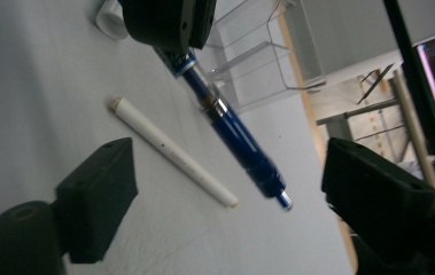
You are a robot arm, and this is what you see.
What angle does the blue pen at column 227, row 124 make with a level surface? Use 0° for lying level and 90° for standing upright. 7 deg
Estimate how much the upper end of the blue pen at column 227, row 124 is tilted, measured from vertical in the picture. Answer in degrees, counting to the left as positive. 36
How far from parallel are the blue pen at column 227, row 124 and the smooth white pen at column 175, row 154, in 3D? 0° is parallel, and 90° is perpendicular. 19 deg
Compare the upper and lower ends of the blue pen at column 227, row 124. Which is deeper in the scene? The lower end
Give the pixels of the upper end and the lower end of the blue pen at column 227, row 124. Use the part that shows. column 167, row 39 and column 288, row 209
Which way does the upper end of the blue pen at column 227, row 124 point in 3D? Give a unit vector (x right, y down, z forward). (-0.58, -0.79, -0.20)
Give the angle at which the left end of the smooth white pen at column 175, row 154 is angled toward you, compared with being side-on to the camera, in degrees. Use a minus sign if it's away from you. 27
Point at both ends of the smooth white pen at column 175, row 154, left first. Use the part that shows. column 114, row 101 and column 235, row 205
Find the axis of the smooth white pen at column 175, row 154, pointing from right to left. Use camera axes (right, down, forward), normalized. (-0.62, -0.63, -0.48)
